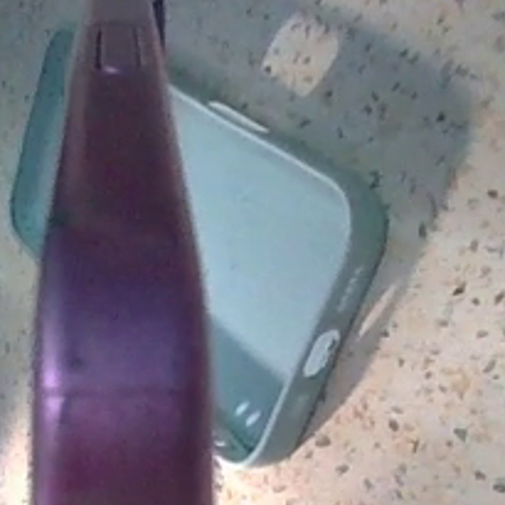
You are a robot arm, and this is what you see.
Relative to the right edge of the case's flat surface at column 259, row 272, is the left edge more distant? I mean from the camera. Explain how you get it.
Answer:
Normal (right, down, forward): x=-0.75, y=-0.08, z=-0.65
Result: yep
